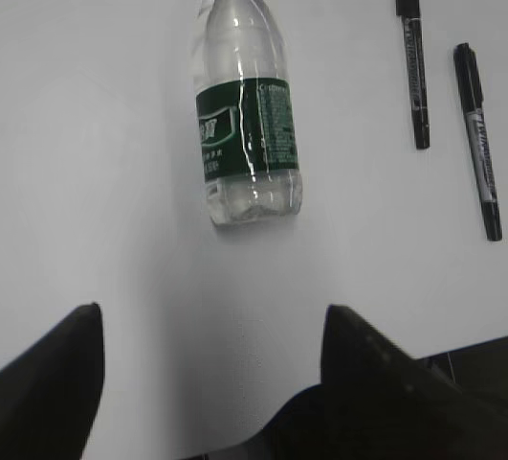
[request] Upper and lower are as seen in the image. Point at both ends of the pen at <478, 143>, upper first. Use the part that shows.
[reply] <461, 44> and <495, 241>
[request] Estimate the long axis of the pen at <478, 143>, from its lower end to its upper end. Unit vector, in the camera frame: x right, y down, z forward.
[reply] x=-0.15, y=-0.99, z=-0.02
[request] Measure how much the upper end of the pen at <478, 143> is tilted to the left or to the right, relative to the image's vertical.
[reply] Left by 10 degrees.
